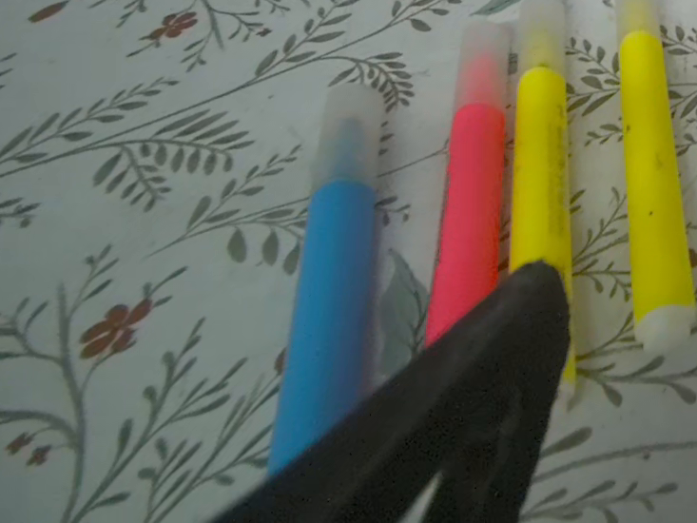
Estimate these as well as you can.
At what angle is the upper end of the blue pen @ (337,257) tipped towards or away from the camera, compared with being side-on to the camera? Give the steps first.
Ends: upper (356,84); lower (315,460)
Axis, lower to upper (right, down, forward): x=-0.03, y=-0.82, z=0.57
Result: 37 deg away
